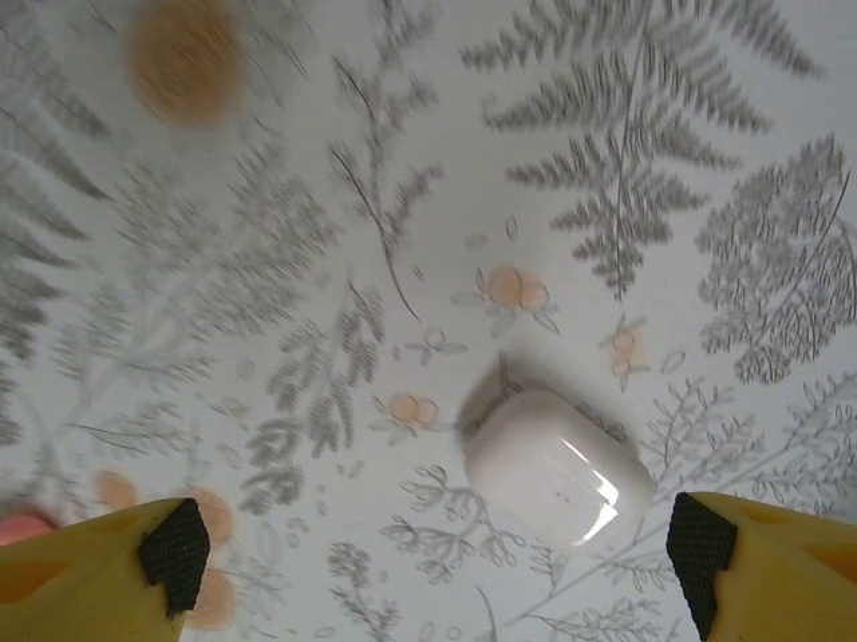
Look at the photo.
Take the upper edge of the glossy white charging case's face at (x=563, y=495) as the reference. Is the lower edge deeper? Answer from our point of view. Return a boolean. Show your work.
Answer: Normal (right, down, forward): [-0.14, 0.38, -0.91]
Result: true
